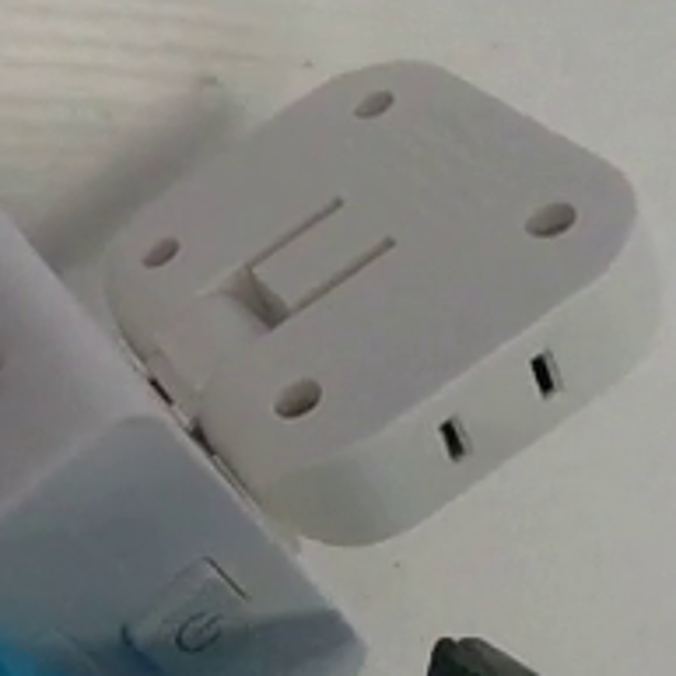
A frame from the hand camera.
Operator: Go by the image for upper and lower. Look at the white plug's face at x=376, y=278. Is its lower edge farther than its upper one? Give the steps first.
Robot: Normal (right, down, forward): x=-0.32, y=-0.67, z=-0.67
Result: no
